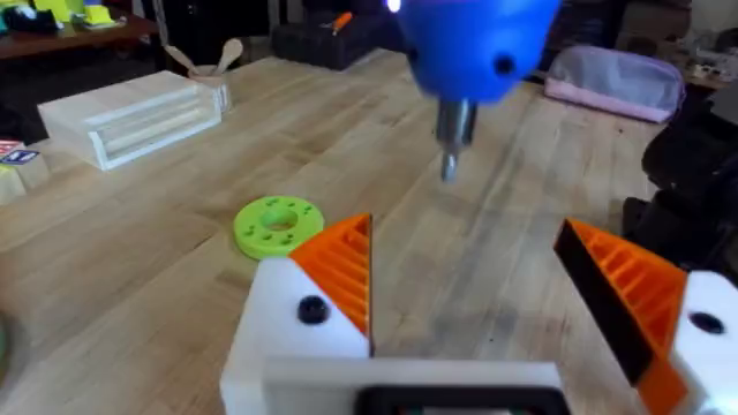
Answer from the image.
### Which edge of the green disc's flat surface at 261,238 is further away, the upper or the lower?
the upper edge

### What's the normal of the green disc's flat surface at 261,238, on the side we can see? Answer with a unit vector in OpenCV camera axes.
[0.06, -0.81, -0.59]

